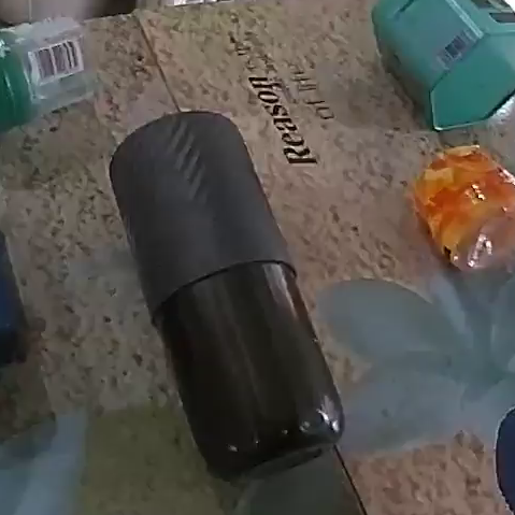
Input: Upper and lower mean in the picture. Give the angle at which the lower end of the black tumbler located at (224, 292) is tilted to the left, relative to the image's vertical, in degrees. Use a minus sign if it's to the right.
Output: -18
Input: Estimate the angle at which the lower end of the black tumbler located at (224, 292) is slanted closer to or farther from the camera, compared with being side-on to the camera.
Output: 21° closer
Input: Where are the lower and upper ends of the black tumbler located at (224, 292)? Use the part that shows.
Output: (281, 467) and (169, 115)
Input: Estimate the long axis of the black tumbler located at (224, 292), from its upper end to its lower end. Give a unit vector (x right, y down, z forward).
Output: x=0.30, y=0.88, z=-0.36
